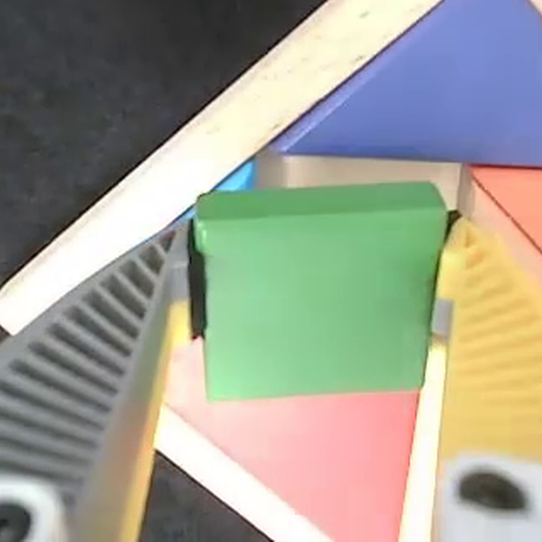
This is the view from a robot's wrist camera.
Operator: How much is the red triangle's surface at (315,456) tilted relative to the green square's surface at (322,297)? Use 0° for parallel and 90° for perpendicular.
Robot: 4 degrees
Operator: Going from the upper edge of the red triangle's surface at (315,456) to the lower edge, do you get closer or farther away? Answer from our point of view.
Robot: Farther away
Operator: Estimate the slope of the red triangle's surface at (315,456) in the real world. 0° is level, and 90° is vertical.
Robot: 2 degrees
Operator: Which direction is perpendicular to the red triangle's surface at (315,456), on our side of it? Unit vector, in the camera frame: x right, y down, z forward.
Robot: x=-0.03, y=0.56, z=-0.83
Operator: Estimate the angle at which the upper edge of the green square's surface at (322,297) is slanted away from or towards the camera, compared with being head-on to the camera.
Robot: Towards the camera by 39 degrees
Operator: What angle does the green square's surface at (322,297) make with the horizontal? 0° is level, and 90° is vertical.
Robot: 5 degrees
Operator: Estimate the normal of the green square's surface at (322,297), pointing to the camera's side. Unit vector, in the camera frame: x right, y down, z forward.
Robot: x=0.04, y=0.60, z=-0.80
